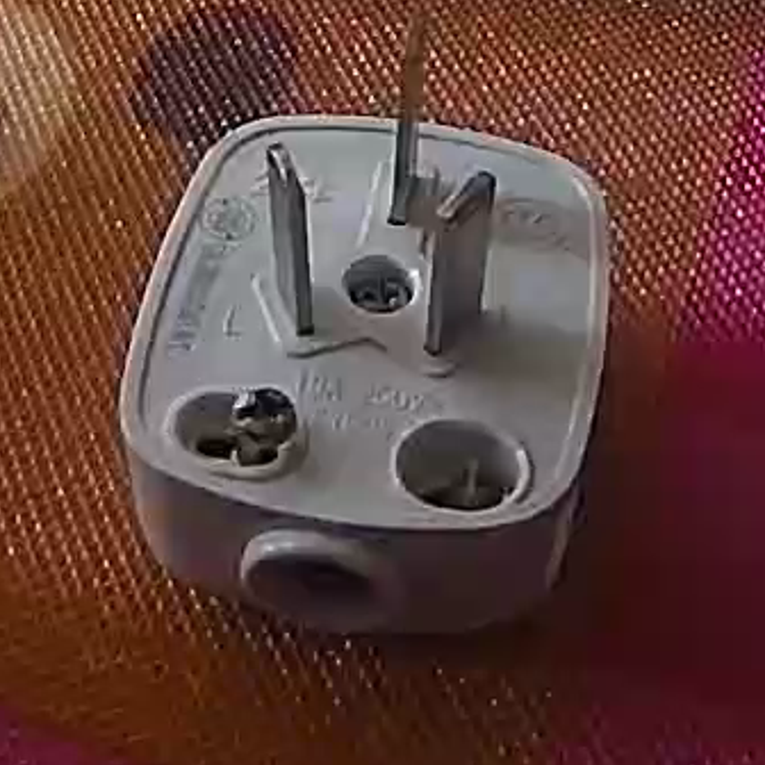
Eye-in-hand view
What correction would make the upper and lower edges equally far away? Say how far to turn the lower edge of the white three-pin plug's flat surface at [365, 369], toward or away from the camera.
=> Turn it 37 deg away from the camera.
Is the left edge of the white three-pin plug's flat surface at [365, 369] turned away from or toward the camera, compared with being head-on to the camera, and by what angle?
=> 0 deg.
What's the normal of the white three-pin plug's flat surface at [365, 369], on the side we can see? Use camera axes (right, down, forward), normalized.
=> (0.01, -0.59, -0.81)
